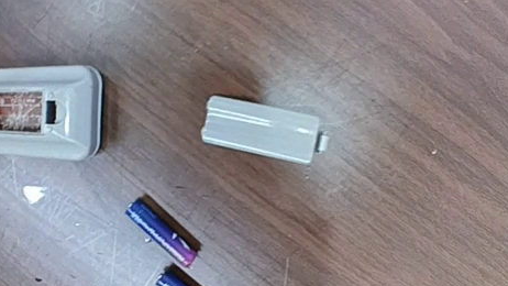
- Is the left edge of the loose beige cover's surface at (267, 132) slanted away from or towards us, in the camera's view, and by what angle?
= away by 8 degrees
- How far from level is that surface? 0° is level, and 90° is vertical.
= 9 degrees
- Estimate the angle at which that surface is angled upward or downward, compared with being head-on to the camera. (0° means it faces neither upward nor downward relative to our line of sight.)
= down by 3 degrees
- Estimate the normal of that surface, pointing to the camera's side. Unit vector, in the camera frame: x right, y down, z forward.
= [-0.18, 0.07, -0.98]
